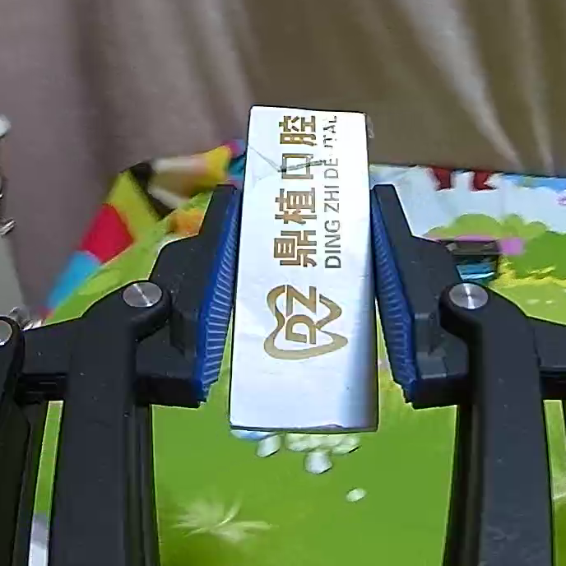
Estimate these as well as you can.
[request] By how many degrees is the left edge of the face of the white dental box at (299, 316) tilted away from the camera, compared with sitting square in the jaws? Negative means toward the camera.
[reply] -1
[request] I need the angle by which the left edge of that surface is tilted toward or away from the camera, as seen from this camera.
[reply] 2° toward the camera
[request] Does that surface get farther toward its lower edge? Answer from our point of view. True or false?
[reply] false
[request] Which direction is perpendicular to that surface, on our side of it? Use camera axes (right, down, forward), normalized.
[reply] (0.01, -0.23, -0.97)
